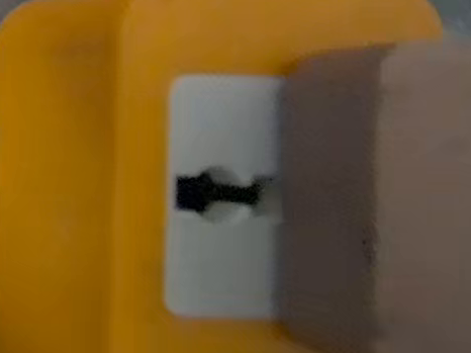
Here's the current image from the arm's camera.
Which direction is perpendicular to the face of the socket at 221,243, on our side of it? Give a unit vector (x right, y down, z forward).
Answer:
(0.69, 0.07, -0.72)
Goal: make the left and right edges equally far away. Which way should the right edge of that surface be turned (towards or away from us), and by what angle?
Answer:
turn it 43° towards us
